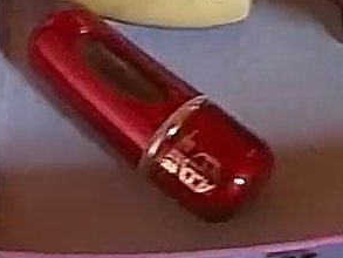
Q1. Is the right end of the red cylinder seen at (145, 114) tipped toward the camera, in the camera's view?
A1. yep

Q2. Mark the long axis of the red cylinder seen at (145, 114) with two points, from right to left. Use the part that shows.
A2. (249, 204) and (45, 18)

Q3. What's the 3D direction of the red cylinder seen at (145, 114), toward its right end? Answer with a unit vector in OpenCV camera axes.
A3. [0.71, 0.65, -0.28]

